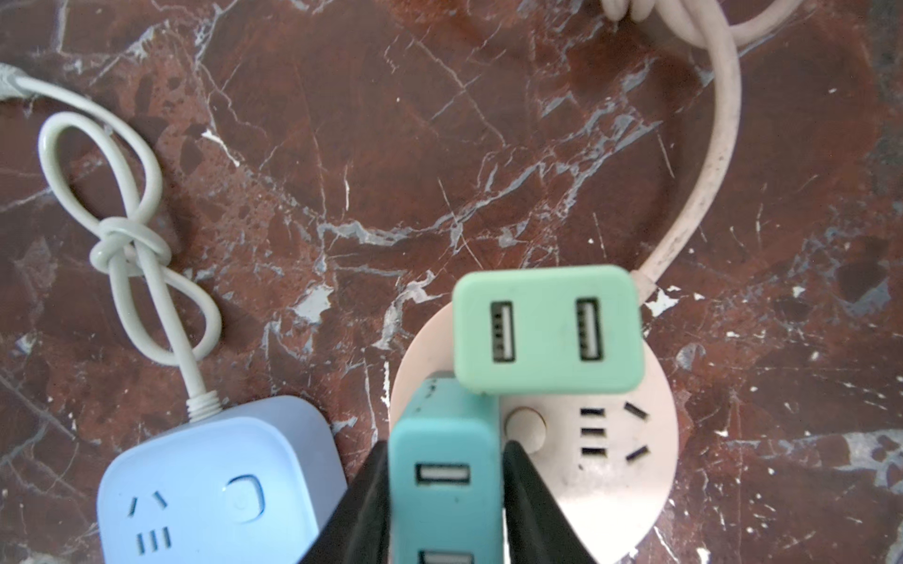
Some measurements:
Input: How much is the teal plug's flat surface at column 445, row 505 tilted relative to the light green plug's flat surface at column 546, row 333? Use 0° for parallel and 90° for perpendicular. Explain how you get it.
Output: Normal (right, down, forward): (-0.07, -0.01, -1.00)
Other normal: (-0.13, -0.08, -0.99)
Result: 5°.
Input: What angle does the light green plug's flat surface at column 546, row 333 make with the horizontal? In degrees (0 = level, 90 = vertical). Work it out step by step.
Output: Normal (right, down, forward): (-0.13, -0.08, -0.99)
Up: (-0.12, -0.02, -0.99)
Result: 4°.
